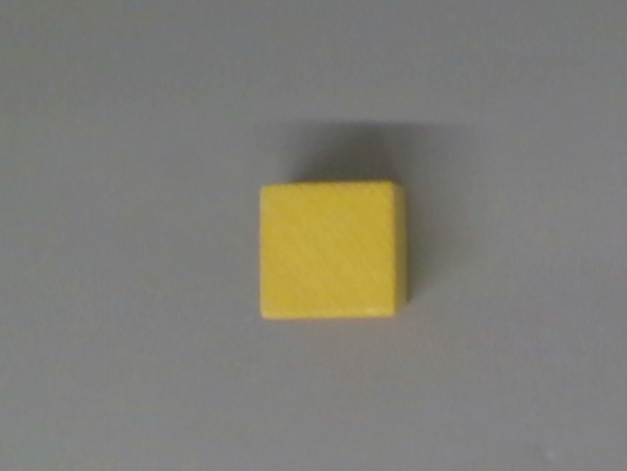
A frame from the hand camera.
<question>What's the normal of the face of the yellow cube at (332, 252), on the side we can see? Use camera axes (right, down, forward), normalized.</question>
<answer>(-0.14, 0.01, -0.99)</answer>
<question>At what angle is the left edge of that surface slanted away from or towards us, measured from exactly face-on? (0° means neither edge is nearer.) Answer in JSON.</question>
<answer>{"direction": "away", "degrees": 7}</answer>
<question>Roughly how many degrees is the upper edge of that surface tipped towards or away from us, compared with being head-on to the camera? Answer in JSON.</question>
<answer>{"direction": "towards", "degrees": 1}</answer>
